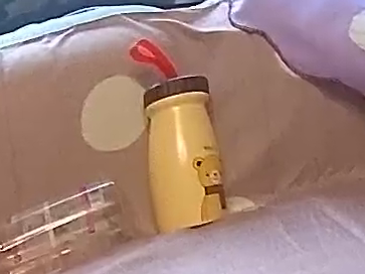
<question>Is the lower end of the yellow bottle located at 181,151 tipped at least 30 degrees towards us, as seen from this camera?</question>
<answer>No</answer>
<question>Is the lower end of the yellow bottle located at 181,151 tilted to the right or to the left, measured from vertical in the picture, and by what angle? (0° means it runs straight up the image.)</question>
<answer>Right by 5 degrees</answer>
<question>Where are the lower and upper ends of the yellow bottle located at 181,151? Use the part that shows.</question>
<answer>189,228 and 177,74</answer>
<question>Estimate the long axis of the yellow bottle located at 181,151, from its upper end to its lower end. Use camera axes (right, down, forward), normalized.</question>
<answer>x=0.14, y=0.95, z=-0.28</answer>
